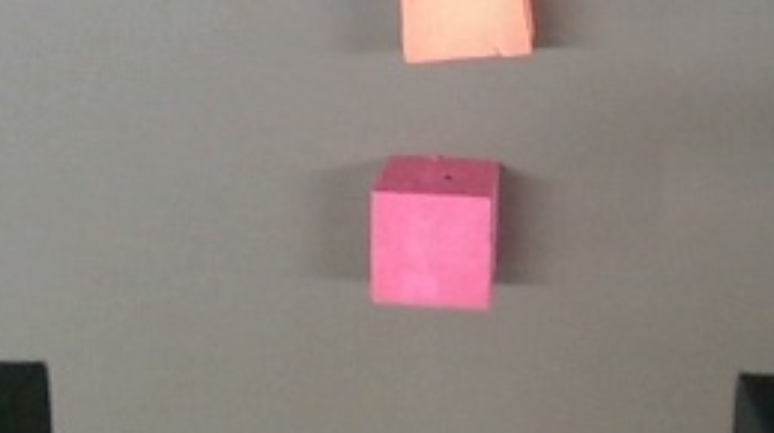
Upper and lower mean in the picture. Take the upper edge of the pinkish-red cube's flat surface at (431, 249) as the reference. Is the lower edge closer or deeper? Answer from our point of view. deeper
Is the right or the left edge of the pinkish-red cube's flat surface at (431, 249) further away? the left edge
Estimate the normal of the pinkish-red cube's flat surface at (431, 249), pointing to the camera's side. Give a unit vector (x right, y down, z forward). x=-0.18, y=0.34, z=-0.92
